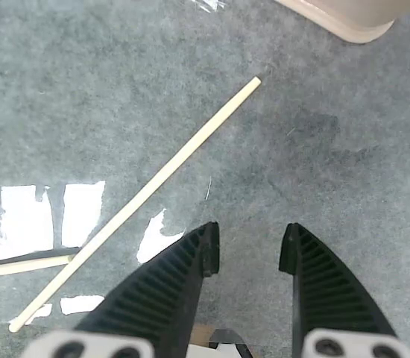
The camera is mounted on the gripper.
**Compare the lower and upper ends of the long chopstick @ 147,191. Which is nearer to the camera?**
the upper end

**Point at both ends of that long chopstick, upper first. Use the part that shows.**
258,78 and 10,330

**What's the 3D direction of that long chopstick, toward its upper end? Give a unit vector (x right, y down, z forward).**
(0.70, -0.70, -0.16)

